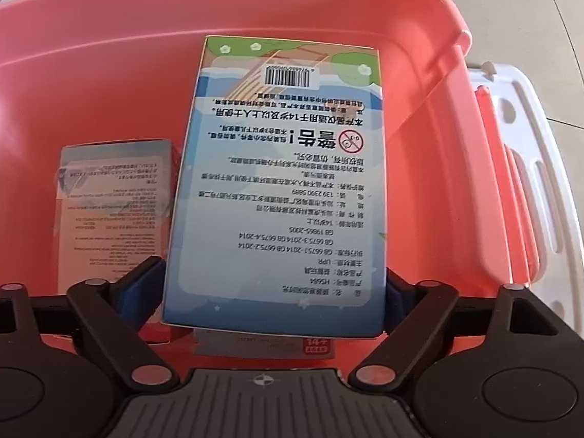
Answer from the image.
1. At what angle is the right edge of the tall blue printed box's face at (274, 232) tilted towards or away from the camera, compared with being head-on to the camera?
1° away.
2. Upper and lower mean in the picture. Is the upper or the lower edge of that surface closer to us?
Lower.
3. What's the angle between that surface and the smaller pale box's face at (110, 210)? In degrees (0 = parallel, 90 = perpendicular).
0°.
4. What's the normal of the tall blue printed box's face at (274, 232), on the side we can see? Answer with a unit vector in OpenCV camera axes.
[0.06, -0.20, -0.98]
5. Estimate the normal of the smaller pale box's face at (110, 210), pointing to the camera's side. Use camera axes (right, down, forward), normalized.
[0.06, -0.20, -0.98]
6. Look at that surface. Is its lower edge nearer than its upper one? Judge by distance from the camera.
Yes.
